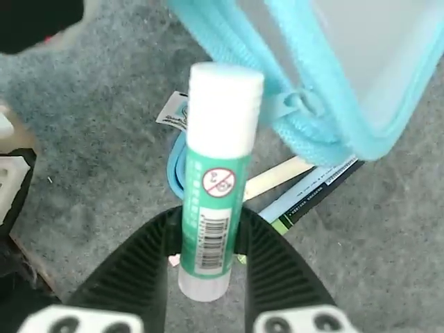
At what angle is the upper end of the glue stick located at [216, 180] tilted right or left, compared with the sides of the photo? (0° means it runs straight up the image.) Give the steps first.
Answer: Ends: upper [230, 65]; lower [201, 301]
Result: 7 deg right
